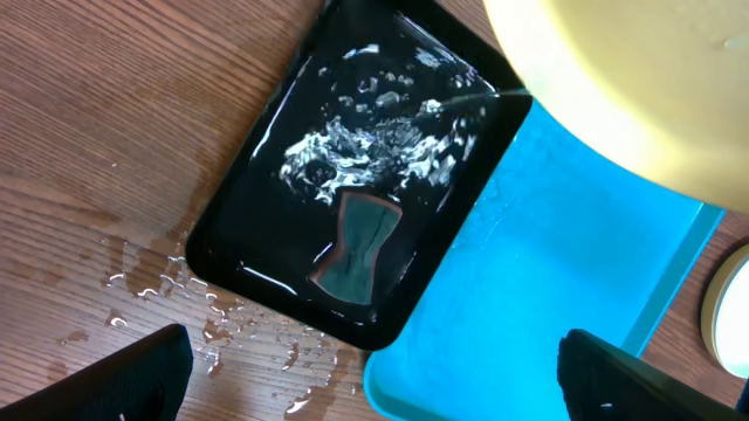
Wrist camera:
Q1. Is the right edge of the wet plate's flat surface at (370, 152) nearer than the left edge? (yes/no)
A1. No.

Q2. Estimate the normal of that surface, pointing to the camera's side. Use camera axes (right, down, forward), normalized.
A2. [0.23, 0.15, -0.96]

